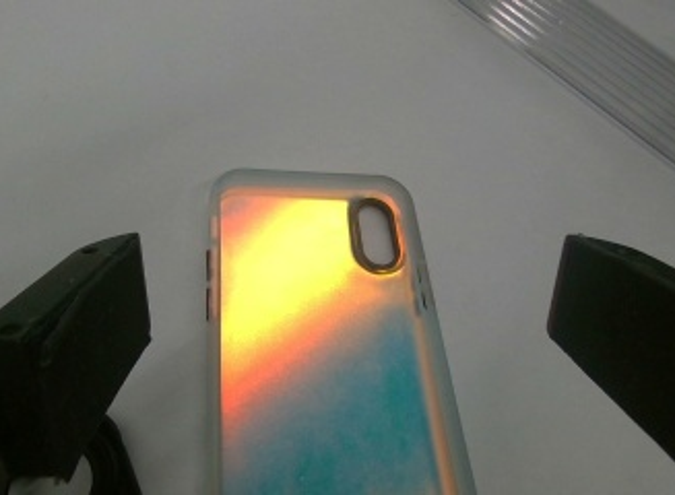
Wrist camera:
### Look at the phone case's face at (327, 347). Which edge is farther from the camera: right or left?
right

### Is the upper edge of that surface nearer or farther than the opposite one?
farther

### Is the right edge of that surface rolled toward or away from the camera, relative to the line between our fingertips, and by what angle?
away by 12°

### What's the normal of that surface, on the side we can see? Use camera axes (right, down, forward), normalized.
x=0.27, y=-0.46, z=-0.84

